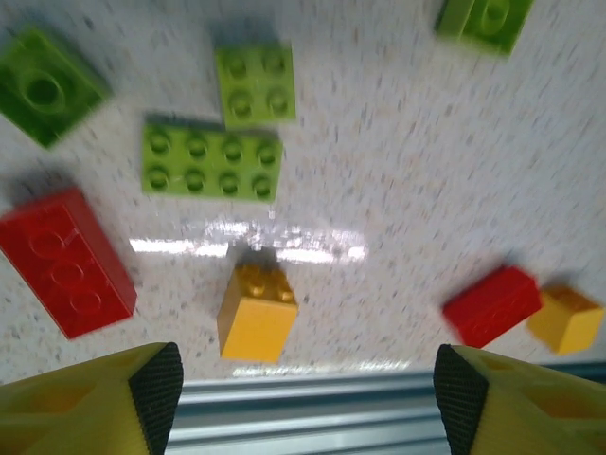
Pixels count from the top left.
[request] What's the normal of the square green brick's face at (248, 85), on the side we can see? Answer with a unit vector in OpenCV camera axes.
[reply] (0.25, 0.38, -0.89)
